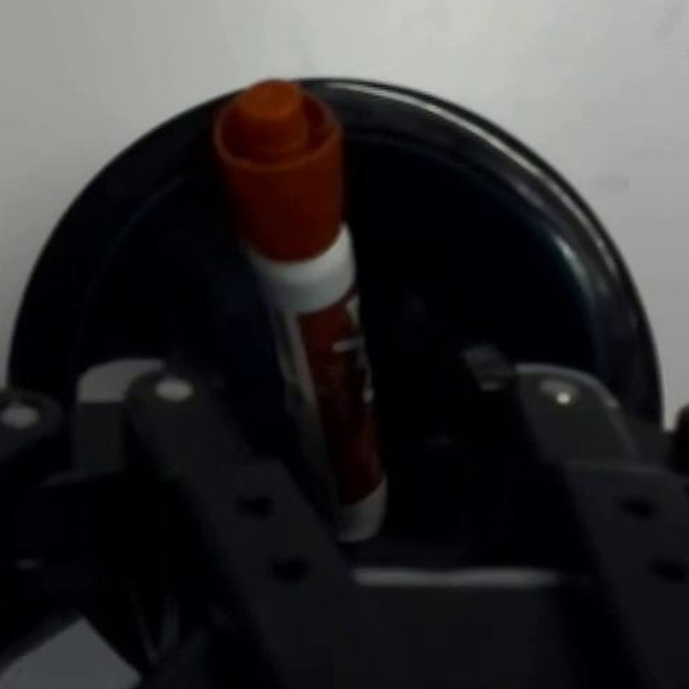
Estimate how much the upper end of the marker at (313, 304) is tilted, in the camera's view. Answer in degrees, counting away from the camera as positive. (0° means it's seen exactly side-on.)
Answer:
-50
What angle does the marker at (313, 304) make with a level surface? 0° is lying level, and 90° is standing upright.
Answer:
44 degrees
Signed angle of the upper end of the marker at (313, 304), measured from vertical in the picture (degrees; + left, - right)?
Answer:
13
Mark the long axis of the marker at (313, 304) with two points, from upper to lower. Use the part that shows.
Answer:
(262, 81) and (367, 538)
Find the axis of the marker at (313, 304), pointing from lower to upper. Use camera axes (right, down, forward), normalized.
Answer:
x=-0.12, y=-0.64, z=-0.76
